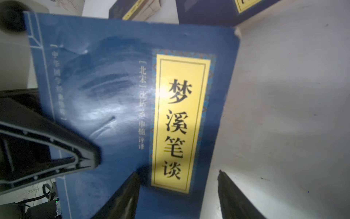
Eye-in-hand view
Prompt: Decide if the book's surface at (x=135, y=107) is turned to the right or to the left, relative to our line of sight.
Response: left

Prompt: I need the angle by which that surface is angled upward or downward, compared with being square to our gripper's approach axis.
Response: 10° up

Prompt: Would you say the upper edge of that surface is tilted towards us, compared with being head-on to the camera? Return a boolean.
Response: true

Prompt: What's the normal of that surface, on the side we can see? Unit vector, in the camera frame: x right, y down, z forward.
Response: [-0.15, 0.28, -0.95]

